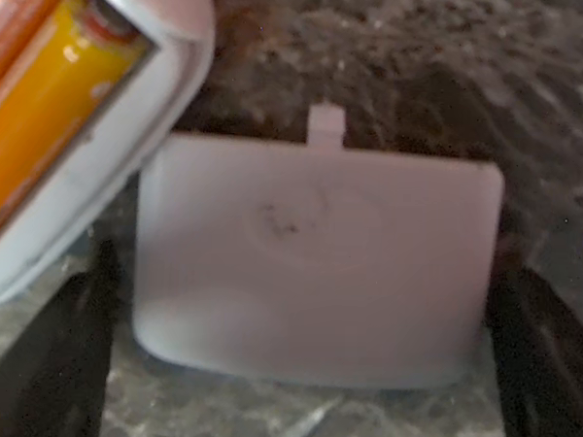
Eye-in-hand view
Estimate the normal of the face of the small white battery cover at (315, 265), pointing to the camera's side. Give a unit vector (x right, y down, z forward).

[-0.01, 0.54, -0.84]

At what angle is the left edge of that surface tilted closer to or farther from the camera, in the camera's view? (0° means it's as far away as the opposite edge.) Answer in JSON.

{"direction": "closer", "degrees": 2}

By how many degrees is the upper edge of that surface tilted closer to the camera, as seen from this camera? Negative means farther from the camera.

36

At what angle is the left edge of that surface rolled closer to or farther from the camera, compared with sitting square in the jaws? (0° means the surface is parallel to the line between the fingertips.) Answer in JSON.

{"direction": "farther", "degrees": 1}

